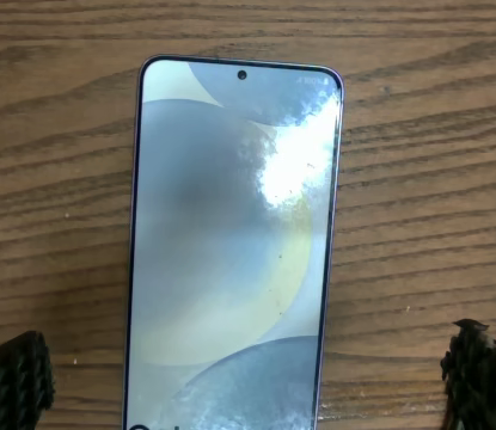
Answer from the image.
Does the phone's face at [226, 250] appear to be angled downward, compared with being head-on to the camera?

yep

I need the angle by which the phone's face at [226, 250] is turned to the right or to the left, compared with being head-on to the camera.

0 degrees

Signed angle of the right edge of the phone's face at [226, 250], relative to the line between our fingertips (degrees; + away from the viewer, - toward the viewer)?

2

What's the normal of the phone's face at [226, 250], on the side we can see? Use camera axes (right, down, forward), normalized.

[0.05, 0.07, -1.00]

